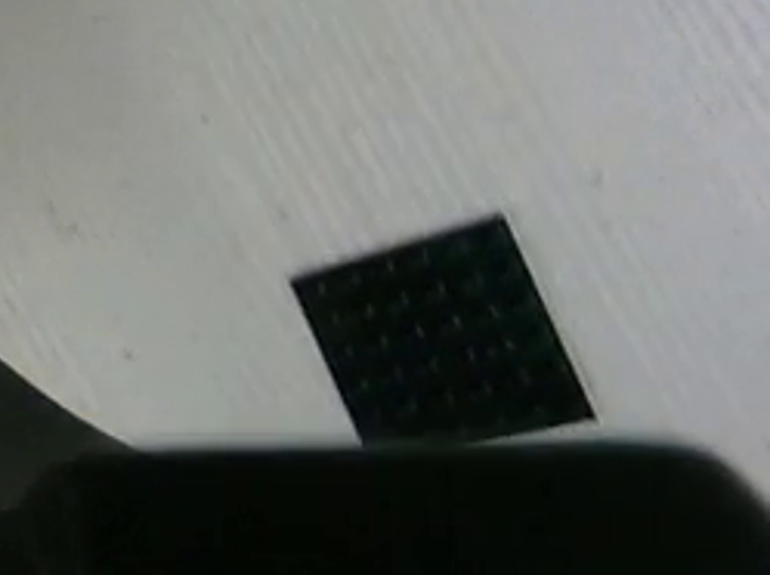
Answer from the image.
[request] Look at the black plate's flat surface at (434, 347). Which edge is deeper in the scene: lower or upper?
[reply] lower
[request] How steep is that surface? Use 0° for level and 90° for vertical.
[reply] 2 degrees
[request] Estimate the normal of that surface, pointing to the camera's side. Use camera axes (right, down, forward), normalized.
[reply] (-0.05, 0.30, -0.95)
